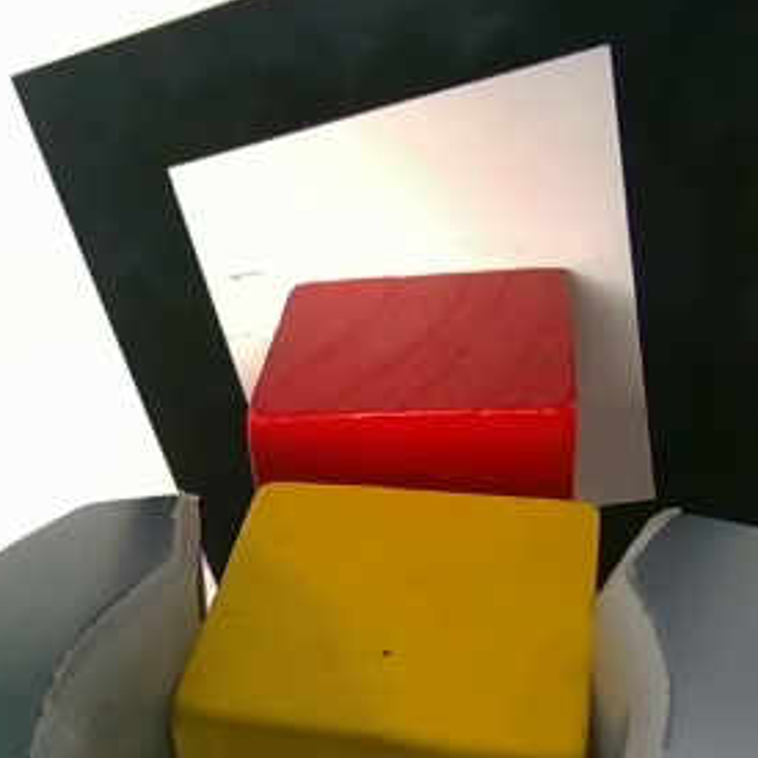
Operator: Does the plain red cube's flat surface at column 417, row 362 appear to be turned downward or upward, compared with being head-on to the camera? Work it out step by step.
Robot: Normal (right, down, forward): [-0.08, -0.87, -0.49]
Result: Up.
